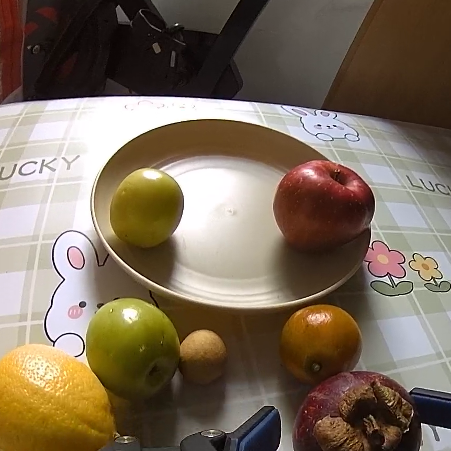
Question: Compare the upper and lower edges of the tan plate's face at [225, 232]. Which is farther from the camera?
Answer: the upper edge

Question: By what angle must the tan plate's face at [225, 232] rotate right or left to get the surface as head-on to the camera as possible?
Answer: turn it 11 deg left

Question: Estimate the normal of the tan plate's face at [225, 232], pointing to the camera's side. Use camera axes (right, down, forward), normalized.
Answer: (0.14, -0.70, -0.70)

